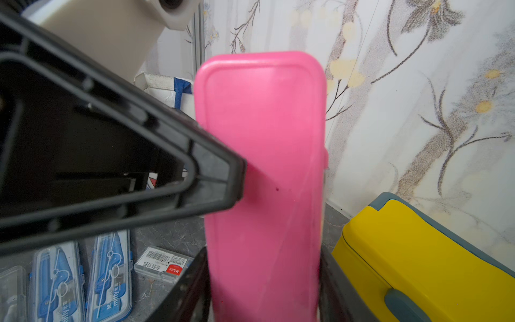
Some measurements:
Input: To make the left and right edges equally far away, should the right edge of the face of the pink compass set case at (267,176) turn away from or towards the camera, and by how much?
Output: Turn it away from the camera by 2°
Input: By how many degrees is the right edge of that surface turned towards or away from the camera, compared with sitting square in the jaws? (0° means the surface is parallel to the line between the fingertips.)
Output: Towards by 3°
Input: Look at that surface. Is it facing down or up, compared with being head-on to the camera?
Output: Down
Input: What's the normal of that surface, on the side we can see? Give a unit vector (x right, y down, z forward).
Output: [-0.08, 0.21, -0.97]
